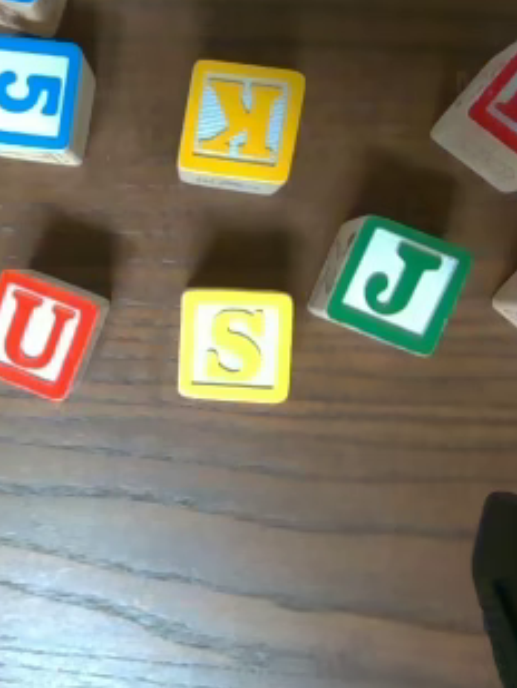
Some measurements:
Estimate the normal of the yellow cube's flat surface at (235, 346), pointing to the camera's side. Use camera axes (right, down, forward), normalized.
[0.08, 0.10, -0.99]
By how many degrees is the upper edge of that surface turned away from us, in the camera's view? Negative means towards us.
-6
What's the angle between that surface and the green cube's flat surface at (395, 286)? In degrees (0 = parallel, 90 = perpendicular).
1°
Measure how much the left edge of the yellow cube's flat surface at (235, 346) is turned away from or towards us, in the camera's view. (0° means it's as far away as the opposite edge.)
Towards by 3°
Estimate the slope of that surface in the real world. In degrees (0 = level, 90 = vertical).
0°
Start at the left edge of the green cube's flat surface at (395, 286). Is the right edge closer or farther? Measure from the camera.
Farther
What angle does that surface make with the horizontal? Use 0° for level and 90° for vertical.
1°
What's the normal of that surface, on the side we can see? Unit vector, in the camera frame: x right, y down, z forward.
[0.08, 0.09, -0.99]
